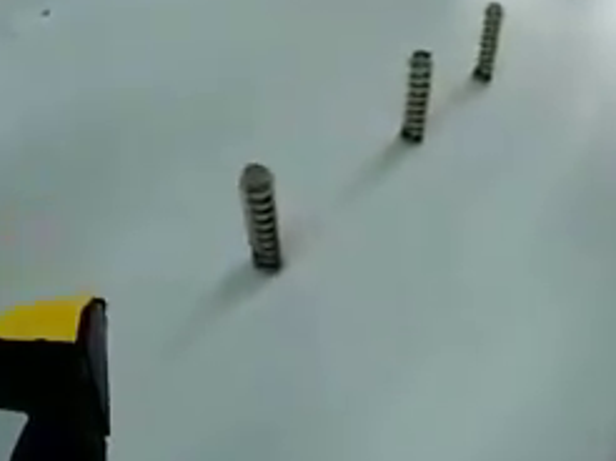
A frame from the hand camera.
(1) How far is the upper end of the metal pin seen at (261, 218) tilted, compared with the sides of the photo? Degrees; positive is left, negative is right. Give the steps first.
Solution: Ends: upper (254, 163); lower (269, 272)
Result: 8
